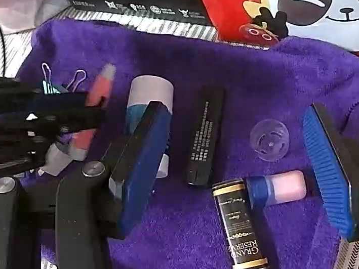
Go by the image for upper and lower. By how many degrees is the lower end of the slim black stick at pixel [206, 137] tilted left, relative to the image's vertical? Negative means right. 13
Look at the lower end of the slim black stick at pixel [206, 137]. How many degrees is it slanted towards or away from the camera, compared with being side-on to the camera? towards by 17 degrees
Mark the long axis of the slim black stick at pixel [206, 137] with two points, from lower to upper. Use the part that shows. [195, 186] and [217, 88]
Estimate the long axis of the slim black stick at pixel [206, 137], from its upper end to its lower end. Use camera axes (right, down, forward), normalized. x=-0.25, y=0.93, z=-0.27
